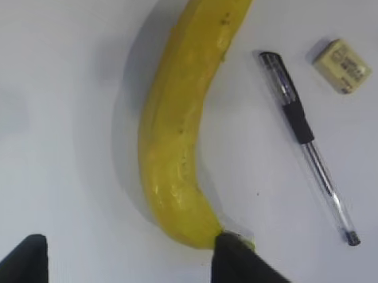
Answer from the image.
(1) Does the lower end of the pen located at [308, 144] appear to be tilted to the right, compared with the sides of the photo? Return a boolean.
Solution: True
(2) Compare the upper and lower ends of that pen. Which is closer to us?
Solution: The upper end
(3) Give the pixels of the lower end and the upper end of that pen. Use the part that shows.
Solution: [356, 246] and [265, 50]
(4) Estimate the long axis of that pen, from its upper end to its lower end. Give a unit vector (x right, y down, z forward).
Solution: [0.45, 0.87, 0.21]
